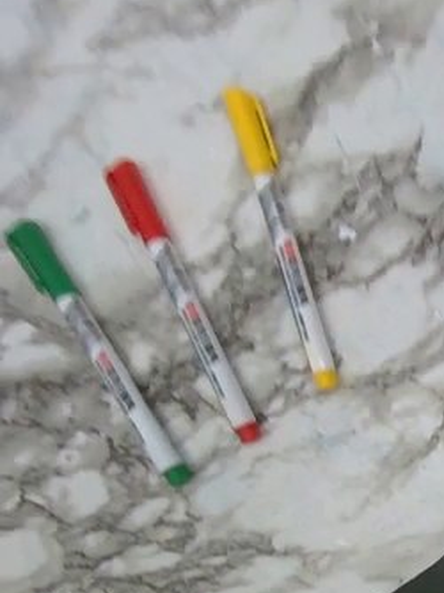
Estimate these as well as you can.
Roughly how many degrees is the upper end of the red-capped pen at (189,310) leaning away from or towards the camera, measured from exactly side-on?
Away from the camera by 22 deg
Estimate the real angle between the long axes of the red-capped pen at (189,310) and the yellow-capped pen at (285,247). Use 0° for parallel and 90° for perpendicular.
9 deg
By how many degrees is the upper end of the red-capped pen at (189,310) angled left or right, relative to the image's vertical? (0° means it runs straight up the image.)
Left by 26 deg
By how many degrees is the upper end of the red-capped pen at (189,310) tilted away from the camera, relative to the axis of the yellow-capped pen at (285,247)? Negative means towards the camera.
4
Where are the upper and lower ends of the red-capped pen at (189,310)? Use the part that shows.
(116,161) and (253,441)
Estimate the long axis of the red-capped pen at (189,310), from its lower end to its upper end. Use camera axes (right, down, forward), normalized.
x=-0.36, y=-0.86, z=0.37
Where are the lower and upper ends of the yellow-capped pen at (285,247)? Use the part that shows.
(329,389) and (237,86)
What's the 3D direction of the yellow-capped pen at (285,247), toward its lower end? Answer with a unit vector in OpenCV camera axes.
x=0.22, y=0.92, z=-0.31
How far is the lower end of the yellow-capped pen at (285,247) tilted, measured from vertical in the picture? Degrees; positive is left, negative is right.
-17
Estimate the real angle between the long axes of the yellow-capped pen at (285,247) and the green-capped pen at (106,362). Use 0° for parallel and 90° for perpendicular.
17 deg
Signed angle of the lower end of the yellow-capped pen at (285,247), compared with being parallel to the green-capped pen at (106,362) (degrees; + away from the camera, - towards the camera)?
5
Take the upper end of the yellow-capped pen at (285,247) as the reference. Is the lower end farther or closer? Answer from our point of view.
Closer
